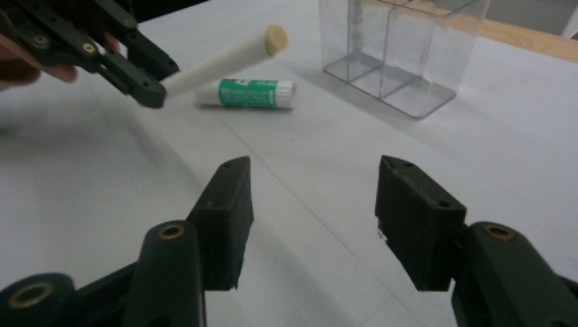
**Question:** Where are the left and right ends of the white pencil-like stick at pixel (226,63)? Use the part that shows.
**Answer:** (163,92) and (287,36)

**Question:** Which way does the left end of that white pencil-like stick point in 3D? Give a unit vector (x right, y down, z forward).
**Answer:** x=-0.73, y=0.03, z=0.68

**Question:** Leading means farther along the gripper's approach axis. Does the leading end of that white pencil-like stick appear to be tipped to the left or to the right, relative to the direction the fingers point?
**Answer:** left

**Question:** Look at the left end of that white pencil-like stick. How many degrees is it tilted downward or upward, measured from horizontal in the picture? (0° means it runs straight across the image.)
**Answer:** 24° down

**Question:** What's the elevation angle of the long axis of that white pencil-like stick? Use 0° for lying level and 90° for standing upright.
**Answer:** 26°

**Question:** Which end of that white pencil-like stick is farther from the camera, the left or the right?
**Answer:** left

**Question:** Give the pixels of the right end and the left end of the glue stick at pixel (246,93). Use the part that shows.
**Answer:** (294,94) and (195,92)

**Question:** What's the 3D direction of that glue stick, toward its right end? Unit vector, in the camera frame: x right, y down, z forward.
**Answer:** x=0.97, y=0.07, z=-0.23

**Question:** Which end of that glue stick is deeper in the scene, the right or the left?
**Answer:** left

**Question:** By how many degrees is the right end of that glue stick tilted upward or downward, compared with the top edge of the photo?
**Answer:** 1° down

